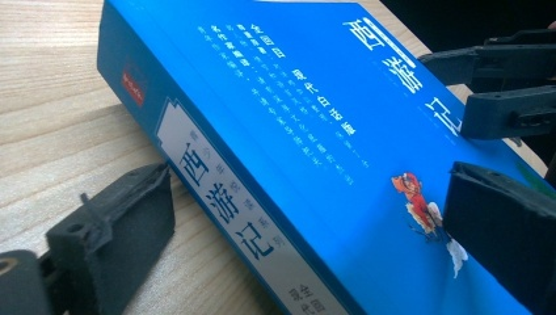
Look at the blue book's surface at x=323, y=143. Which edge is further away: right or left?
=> Right.
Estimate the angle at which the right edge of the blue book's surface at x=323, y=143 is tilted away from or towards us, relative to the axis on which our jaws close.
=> 28 degrees away.
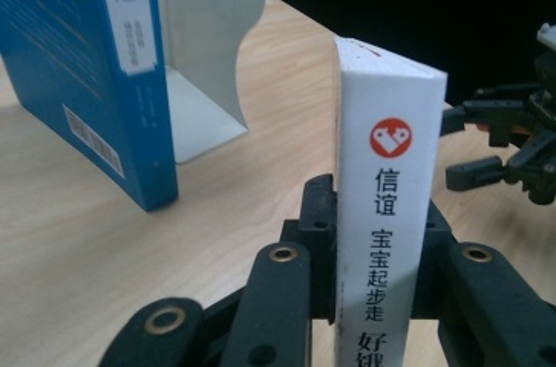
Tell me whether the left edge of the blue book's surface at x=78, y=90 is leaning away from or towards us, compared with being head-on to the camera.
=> Away.
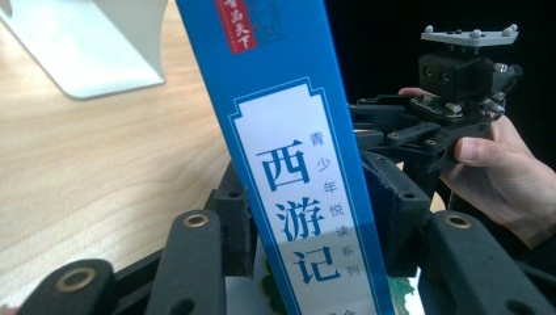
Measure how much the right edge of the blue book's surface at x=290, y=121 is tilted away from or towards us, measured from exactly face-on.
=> 1 degree towards.
